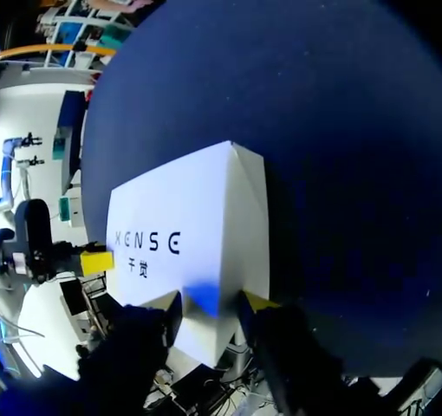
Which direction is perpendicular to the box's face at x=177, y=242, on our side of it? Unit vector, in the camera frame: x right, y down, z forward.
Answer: [-0.58, -0.16, -0.80]
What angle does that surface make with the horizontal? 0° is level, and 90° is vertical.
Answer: 13°
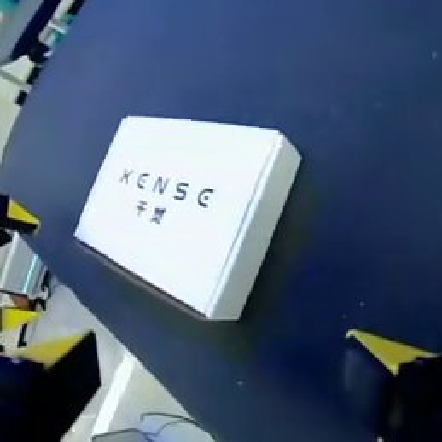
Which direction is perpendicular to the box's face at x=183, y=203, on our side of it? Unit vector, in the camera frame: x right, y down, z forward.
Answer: [-0.54, -0.28, -0.79]
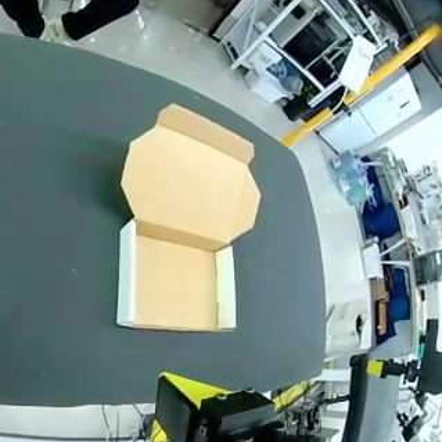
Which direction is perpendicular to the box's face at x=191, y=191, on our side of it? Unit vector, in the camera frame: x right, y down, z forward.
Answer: [0.63, 0.22, -0.75]
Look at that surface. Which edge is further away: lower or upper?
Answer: the lower edge
